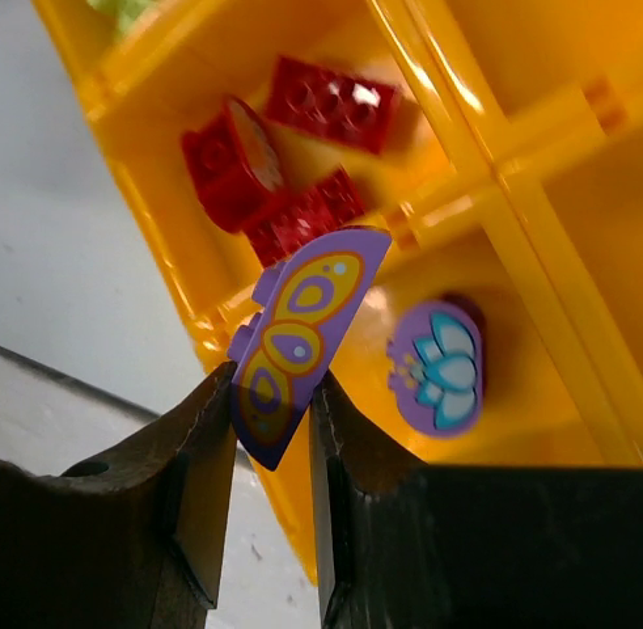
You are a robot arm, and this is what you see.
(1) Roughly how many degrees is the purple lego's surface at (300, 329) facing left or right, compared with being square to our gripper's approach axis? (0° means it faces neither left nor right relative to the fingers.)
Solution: 14 degrees left
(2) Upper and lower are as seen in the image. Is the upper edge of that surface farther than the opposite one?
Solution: no
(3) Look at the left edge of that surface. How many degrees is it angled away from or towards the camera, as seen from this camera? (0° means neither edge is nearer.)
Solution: 11 degrees away
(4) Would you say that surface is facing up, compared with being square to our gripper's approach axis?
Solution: yes
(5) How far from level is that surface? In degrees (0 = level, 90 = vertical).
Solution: 15 degrees
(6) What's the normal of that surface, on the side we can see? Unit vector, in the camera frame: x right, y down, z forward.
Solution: [-0.15, 0.24, -0.96]
